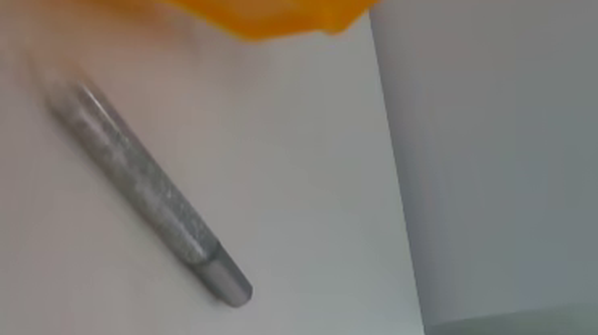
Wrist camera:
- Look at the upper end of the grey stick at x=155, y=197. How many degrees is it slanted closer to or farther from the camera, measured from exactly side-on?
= Closer to the camera by 39°
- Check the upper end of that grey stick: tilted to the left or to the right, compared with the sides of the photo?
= To the left
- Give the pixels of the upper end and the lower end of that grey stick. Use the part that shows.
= x=60, y=81 and x=243, y=304
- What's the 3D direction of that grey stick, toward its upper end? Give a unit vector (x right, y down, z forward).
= x=-0.38, y=-0.65, z=-0.66
